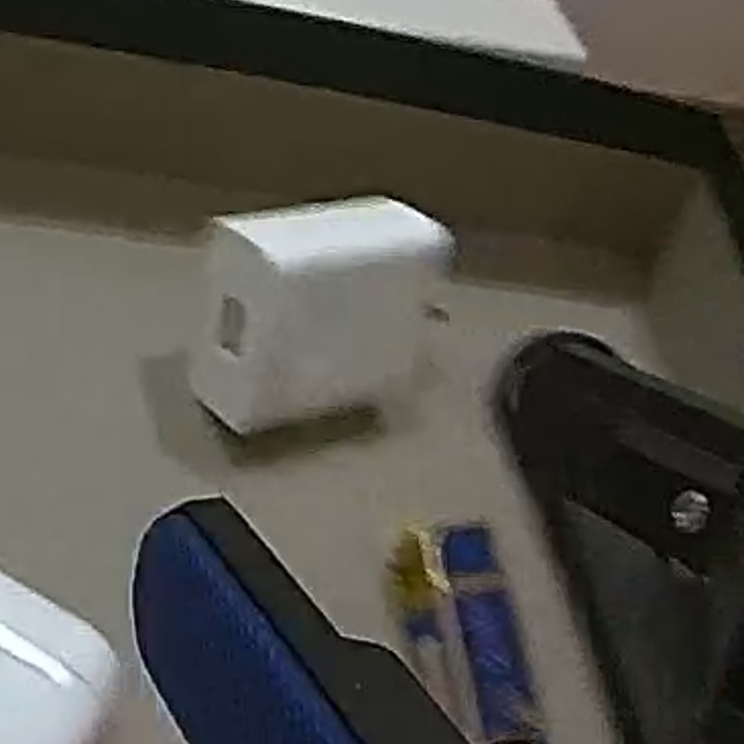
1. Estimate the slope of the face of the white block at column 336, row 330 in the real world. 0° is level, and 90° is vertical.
61°.
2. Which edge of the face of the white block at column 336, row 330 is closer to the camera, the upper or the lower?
Upper.
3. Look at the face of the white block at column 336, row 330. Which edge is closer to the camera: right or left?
Left.
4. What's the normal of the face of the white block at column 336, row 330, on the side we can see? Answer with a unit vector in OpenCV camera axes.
[0.65, 0.45, -0.61]
